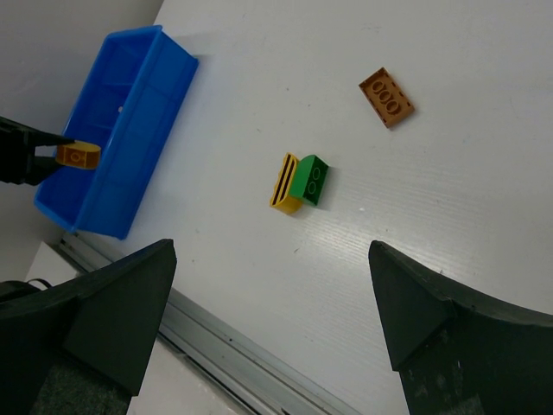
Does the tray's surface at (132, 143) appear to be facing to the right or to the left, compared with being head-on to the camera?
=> right
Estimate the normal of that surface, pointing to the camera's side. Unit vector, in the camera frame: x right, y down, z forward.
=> x=0.78, y=0.25, z=-0.57
